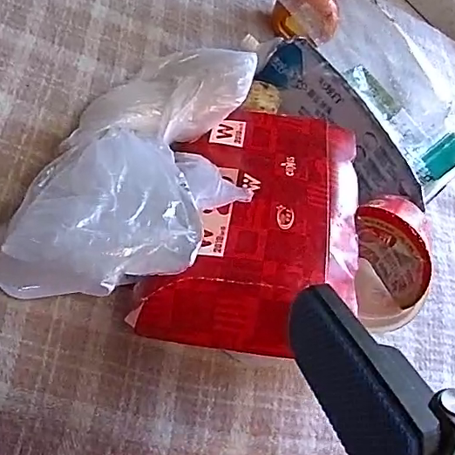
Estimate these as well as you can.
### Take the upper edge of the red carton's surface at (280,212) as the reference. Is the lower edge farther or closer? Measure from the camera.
closer

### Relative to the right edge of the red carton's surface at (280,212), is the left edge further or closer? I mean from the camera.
closer

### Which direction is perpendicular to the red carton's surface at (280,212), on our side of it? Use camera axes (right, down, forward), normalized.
x=0.14, y=-0.61, z=-0.78

